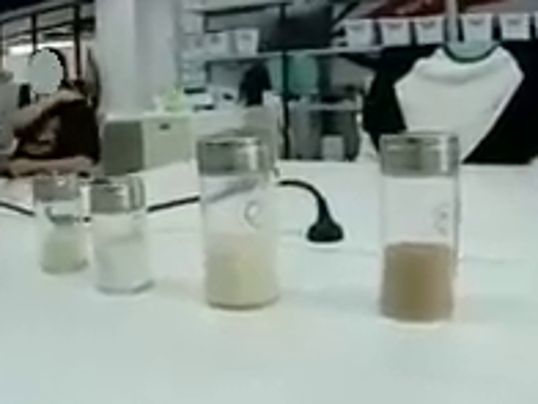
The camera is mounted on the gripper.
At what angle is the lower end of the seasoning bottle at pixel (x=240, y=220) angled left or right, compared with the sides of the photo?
right by 5°

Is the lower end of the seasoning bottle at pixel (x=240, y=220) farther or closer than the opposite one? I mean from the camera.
farther

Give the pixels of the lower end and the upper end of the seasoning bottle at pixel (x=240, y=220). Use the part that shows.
(x=248, y=307) and (x=233, y=133)

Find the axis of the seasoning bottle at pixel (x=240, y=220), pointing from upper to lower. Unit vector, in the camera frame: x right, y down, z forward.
x=0.07, y=0.98, z=0.19

